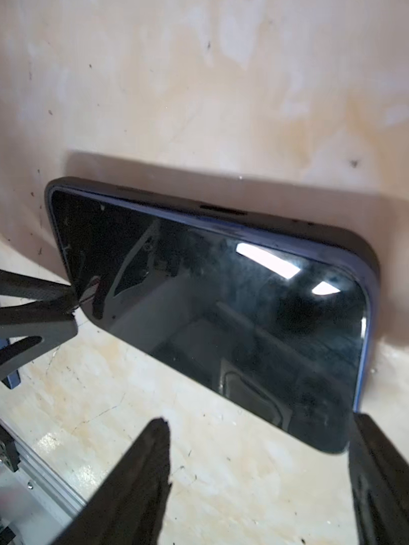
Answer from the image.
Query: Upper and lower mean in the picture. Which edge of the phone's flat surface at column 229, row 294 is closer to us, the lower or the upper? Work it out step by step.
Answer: Normal (right, down, forward): [-0.61, 0.45, -0.65]
Result: upper
